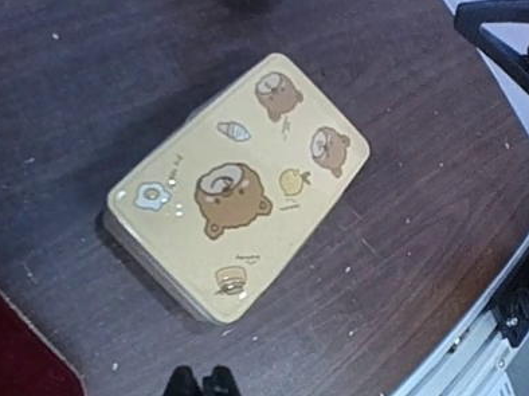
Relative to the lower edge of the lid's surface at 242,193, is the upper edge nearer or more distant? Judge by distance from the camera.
more distant

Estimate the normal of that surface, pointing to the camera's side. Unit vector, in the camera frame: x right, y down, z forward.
(0.40, -0.26, -0.88)

